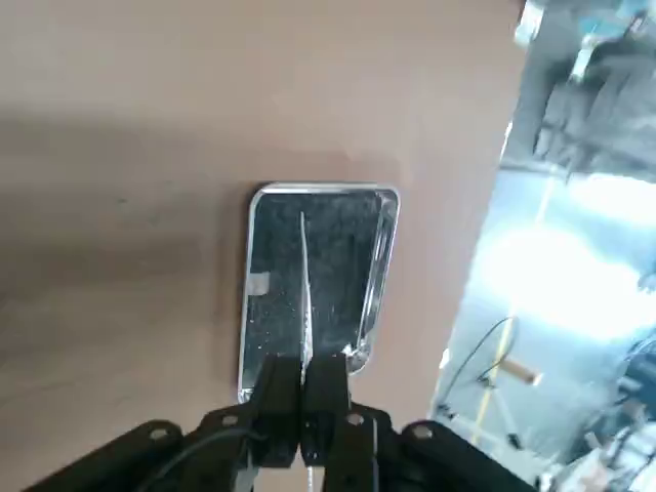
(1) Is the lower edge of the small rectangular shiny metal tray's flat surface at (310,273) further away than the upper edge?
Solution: yes
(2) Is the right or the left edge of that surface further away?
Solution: right
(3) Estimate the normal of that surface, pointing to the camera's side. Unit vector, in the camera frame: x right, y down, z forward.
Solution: [0.60, 0.30, -0.74]
